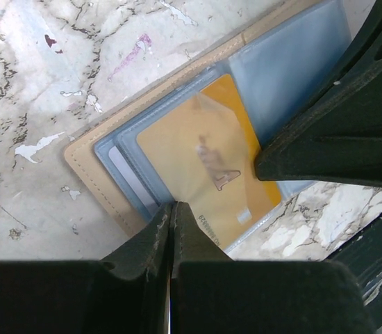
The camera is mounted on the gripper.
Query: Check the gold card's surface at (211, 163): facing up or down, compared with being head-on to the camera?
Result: Down
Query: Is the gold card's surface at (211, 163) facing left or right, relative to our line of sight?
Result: Right
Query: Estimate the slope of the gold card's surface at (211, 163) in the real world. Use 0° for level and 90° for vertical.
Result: 1 degree
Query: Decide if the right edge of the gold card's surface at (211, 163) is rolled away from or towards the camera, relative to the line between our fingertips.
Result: Away
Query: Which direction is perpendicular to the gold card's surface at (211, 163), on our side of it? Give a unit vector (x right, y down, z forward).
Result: x=0.39, y=0.25, z=-0.89
